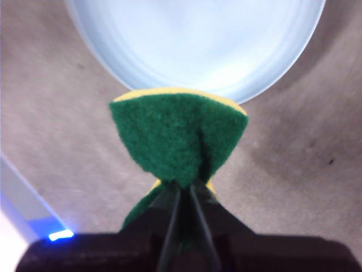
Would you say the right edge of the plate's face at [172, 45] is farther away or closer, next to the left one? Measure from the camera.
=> closer
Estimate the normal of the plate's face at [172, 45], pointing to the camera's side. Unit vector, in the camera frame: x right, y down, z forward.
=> (-0.21, -0.05, -0.98)
